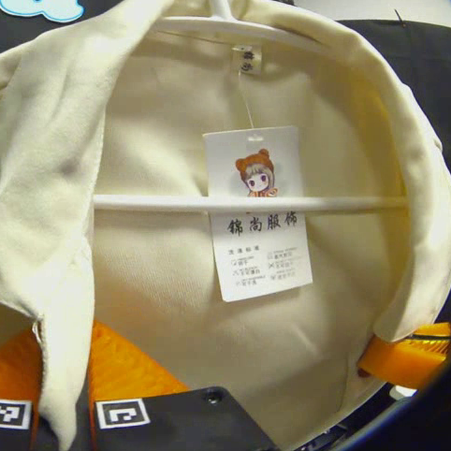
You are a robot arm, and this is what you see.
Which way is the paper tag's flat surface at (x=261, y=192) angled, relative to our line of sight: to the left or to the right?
To the right.
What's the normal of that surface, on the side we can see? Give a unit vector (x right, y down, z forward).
(0.21, 0.08, -0.98)
